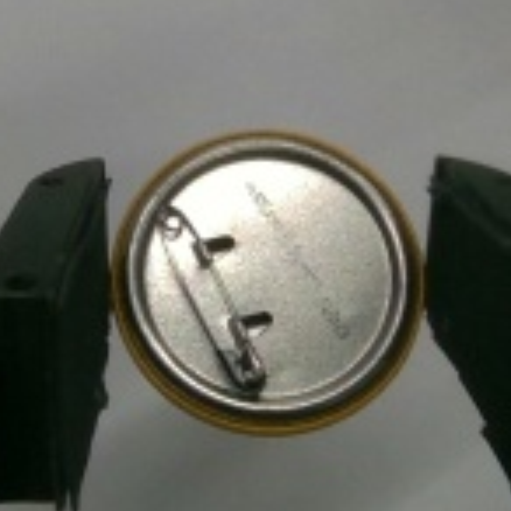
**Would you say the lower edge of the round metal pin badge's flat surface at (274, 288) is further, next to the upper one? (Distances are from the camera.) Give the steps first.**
Normal (right, down, forward): (0.10, -0.26, -0.96)
Result: No.

